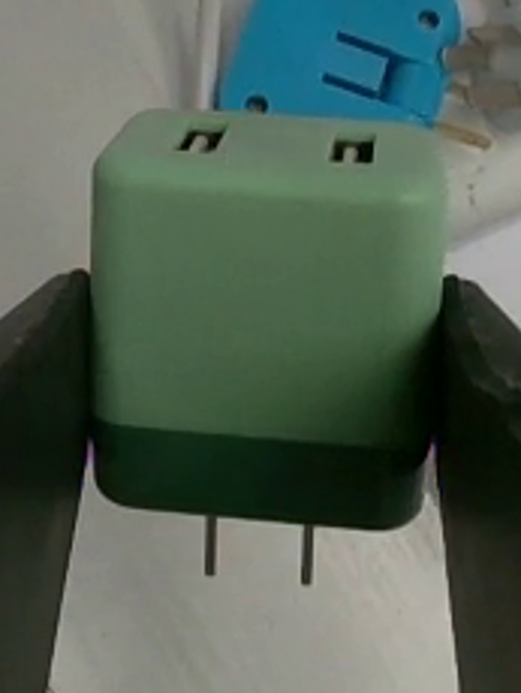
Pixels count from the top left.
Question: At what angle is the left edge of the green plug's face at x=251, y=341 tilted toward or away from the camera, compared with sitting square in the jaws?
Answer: Away from the camera by 4 degrees.

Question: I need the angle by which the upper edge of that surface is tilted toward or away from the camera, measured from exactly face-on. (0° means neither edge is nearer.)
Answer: Toward the camera by 24 degrees.

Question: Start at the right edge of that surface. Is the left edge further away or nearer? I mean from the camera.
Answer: Further away.

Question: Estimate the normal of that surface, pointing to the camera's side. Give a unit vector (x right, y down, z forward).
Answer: [-0.12, 0.41, -0.91]

